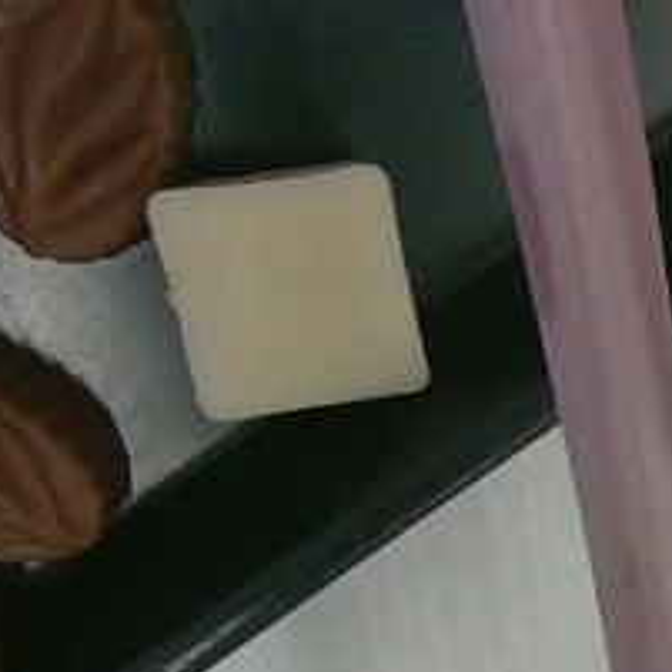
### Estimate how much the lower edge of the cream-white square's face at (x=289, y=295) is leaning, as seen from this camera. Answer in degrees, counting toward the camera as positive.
-12

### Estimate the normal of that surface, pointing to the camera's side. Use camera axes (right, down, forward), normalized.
[0.04, 0.23, -0.97]

